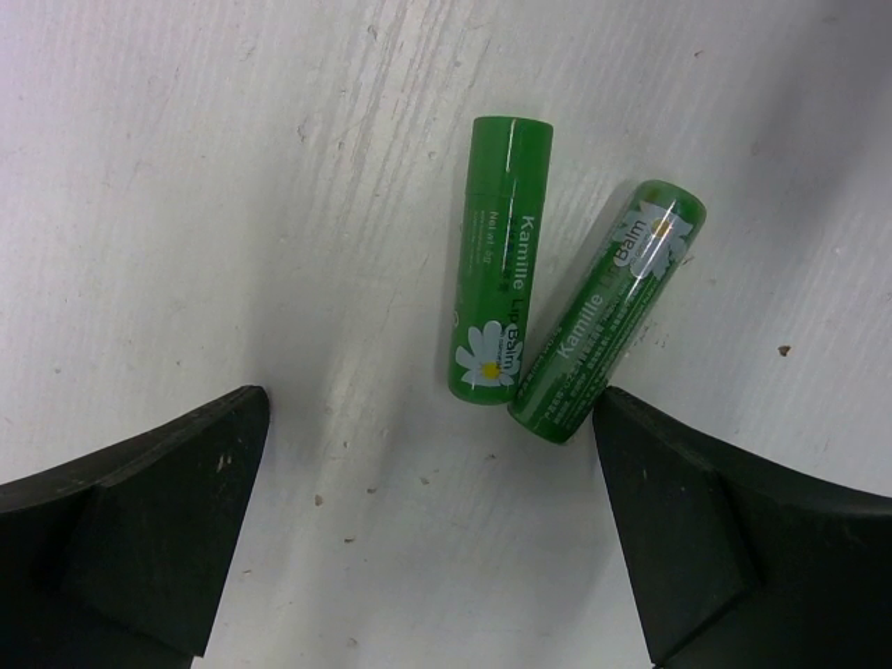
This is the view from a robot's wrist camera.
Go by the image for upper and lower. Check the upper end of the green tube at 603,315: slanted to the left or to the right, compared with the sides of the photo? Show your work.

Ends: upper 680,188; lower 532,431
Result: Right

